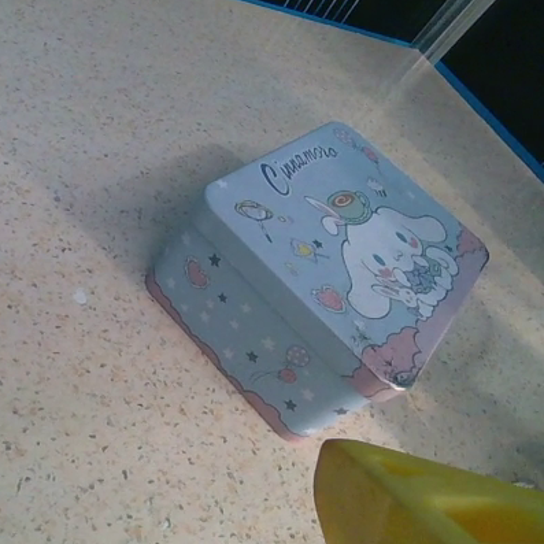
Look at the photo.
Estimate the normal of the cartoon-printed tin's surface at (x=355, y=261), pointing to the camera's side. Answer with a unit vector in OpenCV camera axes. x=0.56, y=-0.57, z=-0.61
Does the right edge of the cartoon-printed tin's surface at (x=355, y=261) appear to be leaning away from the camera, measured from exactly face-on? yes
